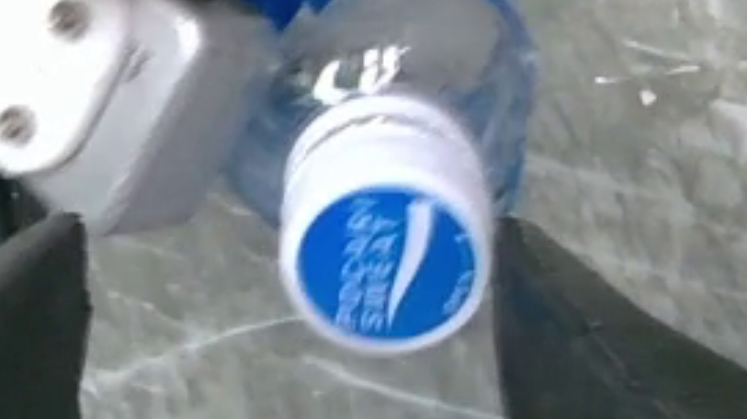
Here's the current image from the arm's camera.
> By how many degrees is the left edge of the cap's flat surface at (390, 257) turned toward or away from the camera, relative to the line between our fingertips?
away by 6 degrees
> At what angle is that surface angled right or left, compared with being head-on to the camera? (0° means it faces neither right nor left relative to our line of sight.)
left by 4 degrees
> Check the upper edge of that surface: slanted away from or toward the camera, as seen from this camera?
toward
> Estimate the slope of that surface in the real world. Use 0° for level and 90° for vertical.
12 degrees
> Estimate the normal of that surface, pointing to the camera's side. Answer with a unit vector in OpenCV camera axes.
(-0.08, 0.33, -0.94)
